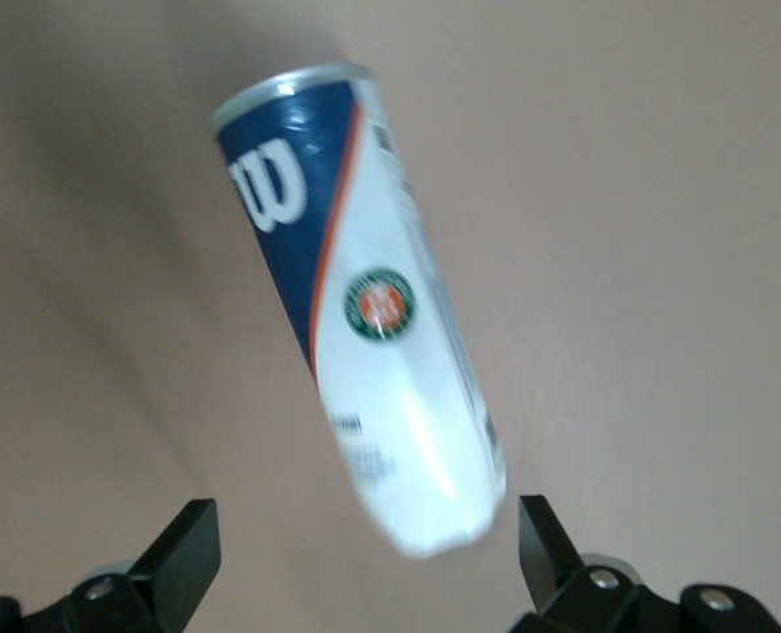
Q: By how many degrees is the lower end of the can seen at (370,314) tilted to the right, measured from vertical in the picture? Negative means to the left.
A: 19
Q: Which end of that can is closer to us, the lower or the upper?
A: Upper
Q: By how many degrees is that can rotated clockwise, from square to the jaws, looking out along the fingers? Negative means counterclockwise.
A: -18
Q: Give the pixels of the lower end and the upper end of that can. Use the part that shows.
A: (452,549) and (287,72)
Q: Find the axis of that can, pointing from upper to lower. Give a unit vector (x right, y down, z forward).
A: [0.32, 0.94, 0.15]
